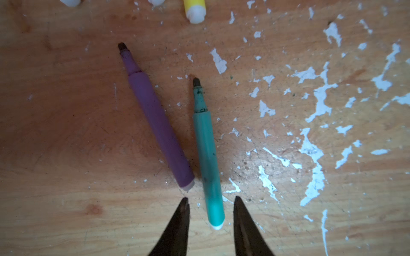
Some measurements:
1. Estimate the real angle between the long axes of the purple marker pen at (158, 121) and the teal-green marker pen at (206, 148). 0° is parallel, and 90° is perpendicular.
16°
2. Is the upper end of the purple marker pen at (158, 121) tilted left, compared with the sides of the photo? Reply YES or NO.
YES
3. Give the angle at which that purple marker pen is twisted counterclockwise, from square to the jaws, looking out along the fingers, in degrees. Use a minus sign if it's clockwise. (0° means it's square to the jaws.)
26
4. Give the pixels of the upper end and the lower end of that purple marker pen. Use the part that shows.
(120, 42) and (190, 188)
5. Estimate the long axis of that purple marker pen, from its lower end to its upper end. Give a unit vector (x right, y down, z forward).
[-0.42, -0.90, -0.15]
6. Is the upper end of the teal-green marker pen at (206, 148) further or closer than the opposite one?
Closer
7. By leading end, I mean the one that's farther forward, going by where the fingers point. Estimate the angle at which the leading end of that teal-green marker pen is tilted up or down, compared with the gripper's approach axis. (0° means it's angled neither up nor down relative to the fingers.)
69° up
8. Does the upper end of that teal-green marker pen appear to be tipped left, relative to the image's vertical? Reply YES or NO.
YES
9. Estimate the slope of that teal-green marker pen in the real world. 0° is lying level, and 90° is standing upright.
2°
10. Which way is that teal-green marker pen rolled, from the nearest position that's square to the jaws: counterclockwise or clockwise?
Counterclockwise
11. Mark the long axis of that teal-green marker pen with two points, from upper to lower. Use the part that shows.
(195, 77) and (218, 229)
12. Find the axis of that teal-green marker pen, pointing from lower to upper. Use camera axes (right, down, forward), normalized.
[-0.16, -0.98, -0.12]
